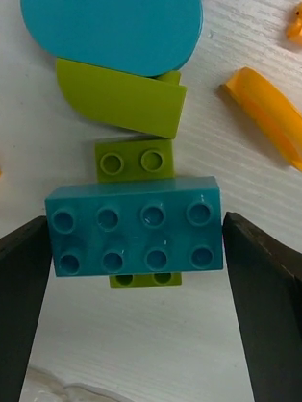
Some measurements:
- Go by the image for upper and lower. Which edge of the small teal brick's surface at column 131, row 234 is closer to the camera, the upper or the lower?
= the upper edge
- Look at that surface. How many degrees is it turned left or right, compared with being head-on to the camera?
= left by 6°
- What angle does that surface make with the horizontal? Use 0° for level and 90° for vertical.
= 2°
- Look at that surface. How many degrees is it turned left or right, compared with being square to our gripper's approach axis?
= left by 3°
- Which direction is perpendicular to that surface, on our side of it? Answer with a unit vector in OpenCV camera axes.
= x=-0.04, y=0.26, z=-0.97
